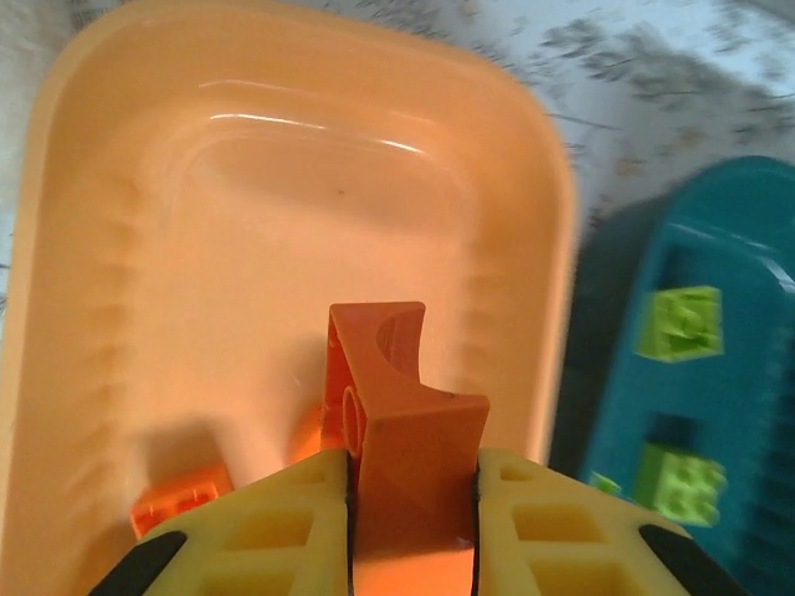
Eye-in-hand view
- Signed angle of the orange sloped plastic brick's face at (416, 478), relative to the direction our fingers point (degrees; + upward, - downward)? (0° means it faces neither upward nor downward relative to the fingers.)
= 8
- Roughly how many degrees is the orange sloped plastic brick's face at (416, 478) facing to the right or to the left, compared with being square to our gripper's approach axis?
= To the right by 15 degrees.
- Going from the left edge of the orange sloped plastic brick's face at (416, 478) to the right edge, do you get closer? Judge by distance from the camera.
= No.
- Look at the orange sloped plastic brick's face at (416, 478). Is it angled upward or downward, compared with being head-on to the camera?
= Downward.
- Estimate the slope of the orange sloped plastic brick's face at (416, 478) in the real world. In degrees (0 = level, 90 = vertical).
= 15 degrees.
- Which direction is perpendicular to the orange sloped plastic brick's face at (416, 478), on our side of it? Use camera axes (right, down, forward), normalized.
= [0.25, 0.30, -0.92]
